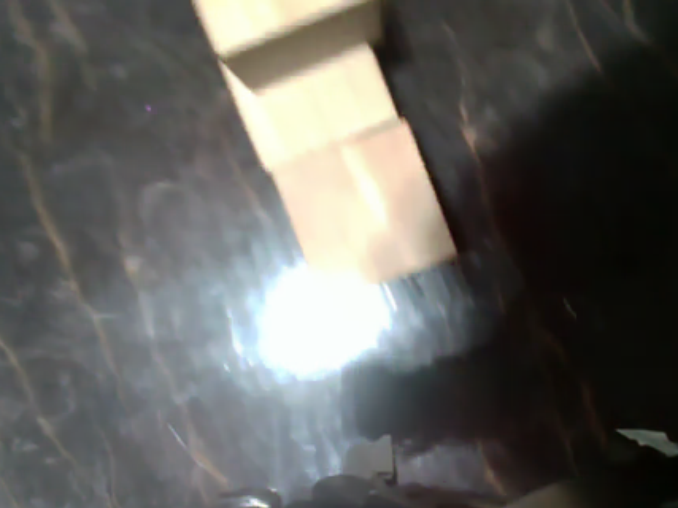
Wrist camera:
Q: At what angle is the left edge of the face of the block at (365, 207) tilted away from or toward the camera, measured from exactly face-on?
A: 2° away
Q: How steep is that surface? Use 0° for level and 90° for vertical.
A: 1°
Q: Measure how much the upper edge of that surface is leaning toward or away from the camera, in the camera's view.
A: 6° away
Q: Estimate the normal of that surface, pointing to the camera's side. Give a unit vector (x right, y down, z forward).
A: [-0.08, -0.04, -1.00]
